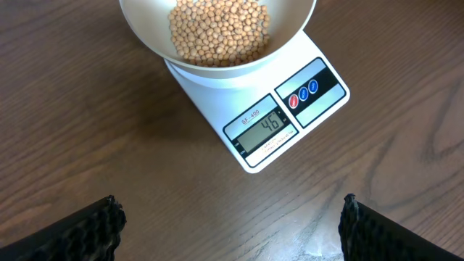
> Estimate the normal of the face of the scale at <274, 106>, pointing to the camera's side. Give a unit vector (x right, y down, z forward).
(0.08, -0.08, -0.99)
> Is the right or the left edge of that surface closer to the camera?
left
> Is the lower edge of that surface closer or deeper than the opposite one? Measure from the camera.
closer
